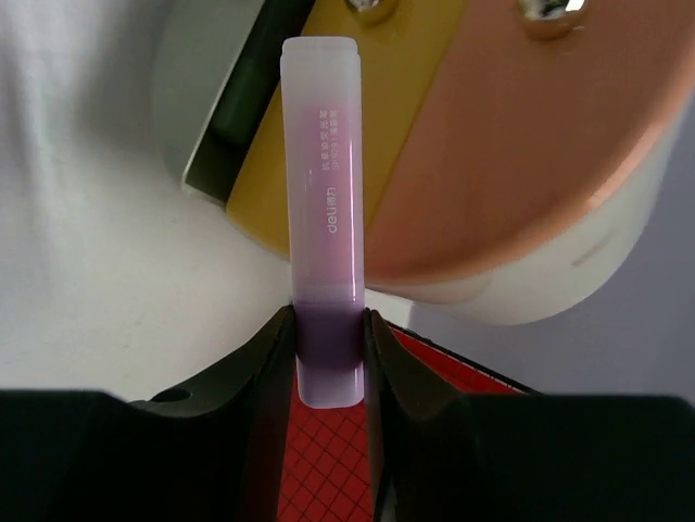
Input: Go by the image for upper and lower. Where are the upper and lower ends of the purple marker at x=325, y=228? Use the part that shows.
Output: x=318, y=37 and x=331, y=407
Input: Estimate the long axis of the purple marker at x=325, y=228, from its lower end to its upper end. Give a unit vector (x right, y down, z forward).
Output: x=-0.03, y=-0.99, z=-0.16
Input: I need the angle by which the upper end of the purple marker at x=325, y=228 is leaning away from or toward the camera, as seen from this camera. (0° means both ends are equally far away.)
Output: toward by 6°
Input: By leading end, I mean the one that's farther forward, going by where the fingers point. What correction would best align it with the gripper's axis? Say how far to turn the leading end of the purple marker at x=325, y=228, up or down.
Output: turn it down by 49°
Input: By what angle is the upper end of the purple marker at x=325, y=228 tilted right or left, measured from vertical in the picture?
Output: left by 2°
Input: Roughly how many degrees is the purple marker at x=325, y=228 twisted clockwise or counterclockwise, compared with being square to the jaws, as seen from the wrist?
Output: counterclockwise by 3°
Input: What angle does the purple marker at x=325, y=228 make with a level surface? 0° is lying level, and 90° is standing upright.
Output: 15°
